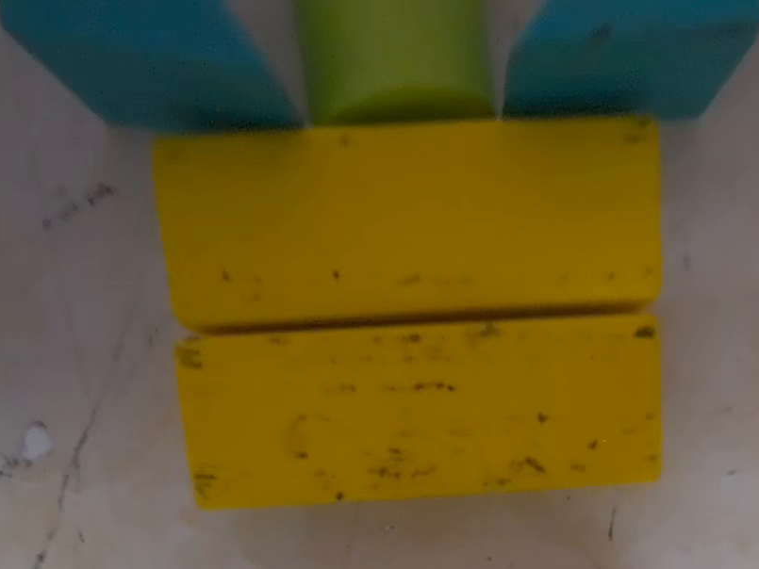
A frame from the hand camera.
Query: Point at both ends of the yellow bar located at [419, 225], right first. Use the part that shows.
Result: [664, 215] and [156, 236]
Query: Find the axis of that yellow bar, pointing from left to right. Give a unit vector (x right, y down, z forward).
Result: x=0.99, y=-0.07, z=-0.12
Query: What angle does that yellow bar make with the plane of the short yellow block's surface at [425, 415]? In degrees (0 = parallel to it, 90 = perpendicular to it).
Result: 0°
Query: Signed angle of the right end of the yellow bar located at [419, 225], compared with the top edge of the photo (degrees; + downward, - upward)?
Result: -2
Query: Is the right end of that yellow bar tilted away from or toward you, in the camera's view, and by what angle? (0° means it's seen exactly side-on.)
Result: 3° toward me
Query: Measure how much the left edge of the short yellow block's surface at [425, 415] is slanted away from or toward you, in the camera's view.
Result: 4° away from me
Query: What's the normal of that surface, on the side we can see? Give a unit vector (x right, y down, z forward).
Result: x=-0.13, y=-0.22, z=-0.97
